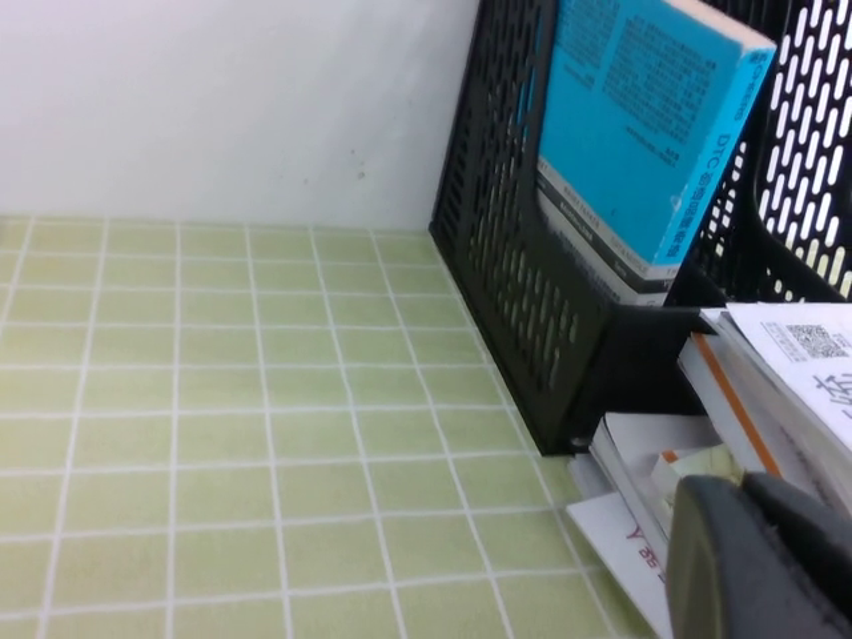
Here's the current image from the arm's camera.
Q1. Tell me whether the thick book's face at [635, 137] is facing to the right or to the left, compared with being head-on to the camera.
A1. To the left.

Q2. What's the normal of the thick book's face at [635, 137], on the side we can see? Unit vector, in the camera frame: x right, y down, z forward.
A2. [-0.93, 0.04, -0.37]

